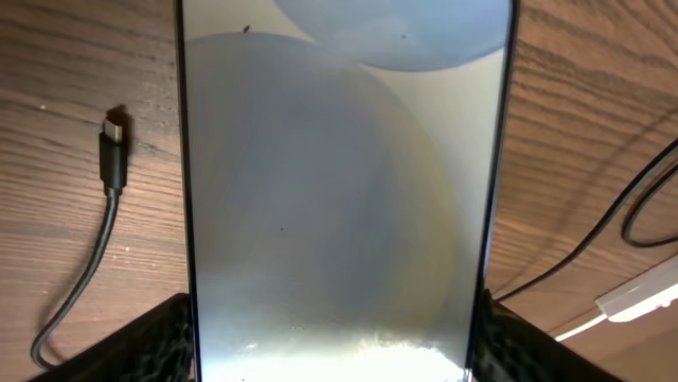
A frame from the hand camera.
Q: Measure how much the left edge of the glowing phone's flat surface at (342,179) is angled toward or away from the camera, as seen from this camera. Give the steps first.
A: Normal (right, down, forward): x=0.07, y=0.24, z=-0.97
Result: 4° toward the camera
